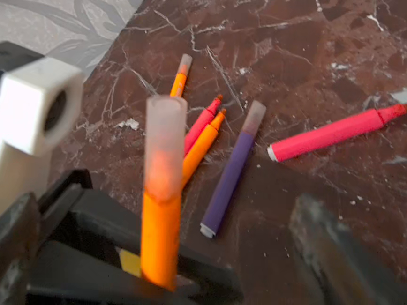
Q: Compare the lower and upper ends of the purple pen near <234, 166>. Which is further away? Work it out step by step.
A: Ends: upper <260, 103>; lower <205, 236>
Axis, lower to upper (right, down, forward): (0.47, -0.86, 0.21)
Result: upper
